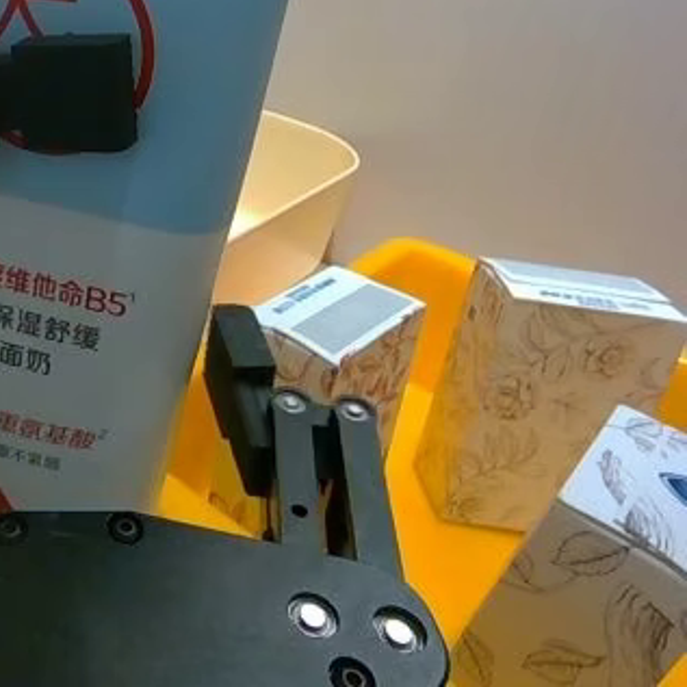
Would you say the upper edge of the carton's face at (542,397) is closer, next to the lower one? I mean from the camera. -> Yes.
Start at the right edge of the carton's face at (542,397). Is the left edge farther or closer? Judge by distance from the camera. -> Closer.
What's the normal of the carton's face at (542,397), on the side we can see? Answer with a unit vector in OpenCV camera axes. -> [0.17, 0.49, -0.86]
